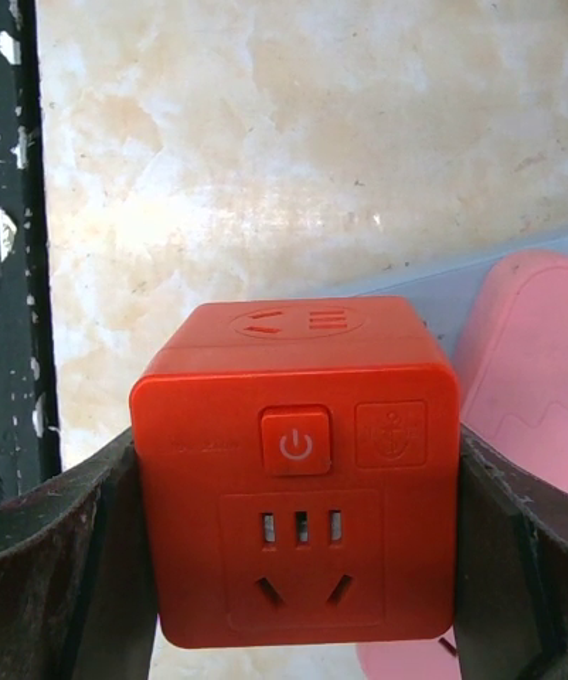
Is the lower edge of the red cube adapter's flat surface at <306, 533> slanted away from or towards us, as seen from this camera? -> Away
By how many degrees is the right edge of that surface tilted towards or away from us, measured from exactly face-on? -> 0°
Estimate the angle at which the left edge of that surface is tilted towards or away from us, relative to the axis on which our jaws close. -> 1° towards
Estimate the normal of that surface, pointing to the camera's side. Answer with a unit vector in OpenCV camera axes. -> x=-0.04, y=0.23, z=-0.97
